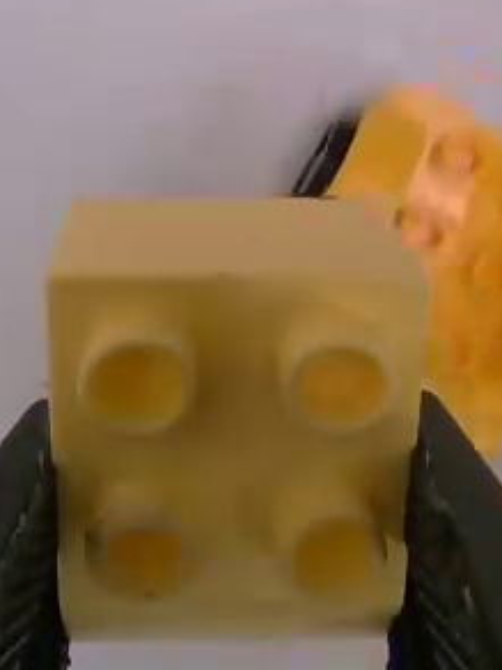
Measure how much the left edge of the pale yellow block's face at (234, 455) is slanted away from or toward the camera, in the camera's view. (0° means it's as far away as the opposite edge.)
1° toward
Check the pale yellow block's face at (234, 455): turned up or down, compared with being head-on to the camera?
down
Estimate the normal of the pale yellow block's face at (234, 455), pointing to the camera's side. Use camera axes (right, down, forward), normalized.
[0.03, 0.36, -0.93]
